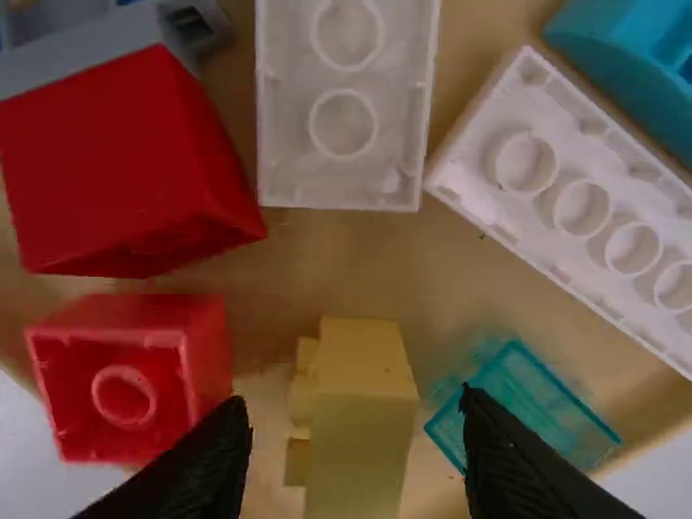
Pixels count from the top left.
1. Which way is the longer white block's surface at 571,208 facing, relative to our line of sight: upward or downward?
down
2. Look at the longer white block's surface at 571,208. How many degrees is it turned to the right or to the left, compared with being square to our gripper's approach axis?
0 deg
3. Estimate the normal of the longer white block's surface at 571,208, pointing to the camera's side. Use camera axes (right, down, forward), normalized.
x=-0.02, y=0.35, z=-0.94
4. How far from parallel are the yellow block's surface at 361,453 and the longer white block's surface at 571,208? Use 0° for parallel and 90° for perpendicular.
5 deg
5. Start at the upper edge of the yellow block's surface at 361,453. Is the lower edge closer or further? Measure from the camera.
further
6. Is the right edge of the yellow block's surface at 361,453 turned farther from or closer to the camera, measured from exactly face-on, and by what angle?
6 deg farther
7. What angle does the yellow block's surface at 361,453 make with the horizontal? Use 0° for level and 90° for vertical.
1 deg
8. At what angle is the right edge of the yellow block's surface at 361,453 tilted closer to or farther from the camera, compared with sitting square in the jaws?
3 deg farther
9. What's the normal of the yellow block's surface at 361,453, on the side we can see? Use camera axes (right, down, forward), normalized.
x=0.04, y=0.29, z=-0.96
